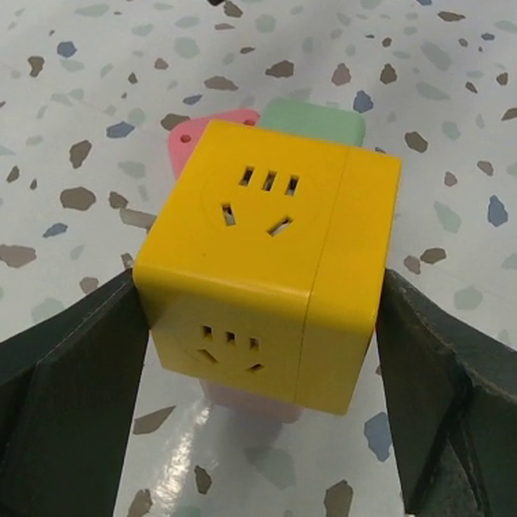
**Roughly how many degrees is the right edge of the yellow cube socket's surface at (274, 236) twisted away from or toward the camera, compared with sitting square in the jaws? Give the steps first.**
Normal (right, down, forward): [-0.02, -0.56, -0.83]
Line between the fingertips: [1.00, 0.01, -0.04]
Result: away by 1 deg

